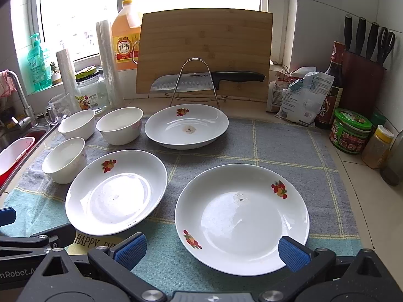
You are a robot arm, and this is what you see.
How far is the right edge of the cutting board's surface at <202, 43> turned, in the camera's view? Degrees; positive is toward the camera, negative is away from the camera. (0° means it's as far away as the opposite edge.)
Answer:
11
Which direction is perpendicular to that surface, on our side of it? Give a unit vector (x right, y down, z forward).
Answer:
x=-0.18, y=0.25, z=-0.95
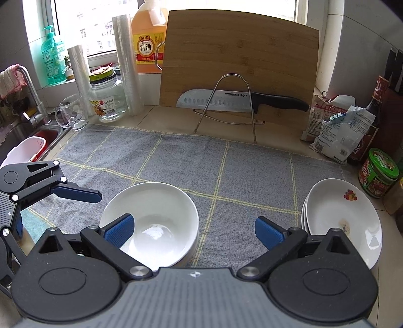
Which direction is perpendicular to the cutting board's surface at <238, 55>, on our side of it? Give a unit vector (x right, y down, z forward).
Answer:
x=-0.22, y=0.36, z=-0.91
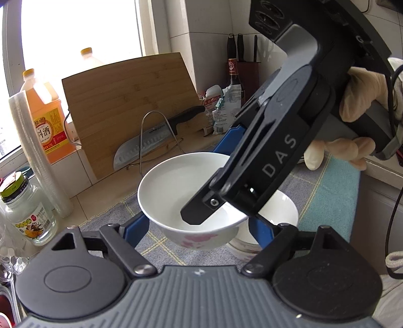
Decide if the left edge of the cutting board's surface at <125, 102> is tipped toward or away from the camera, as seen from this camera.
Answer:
Toward.
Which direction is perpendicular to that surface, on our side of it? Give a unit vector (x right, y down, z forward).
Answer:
x=0.61, y=-0.04, z=-0.79
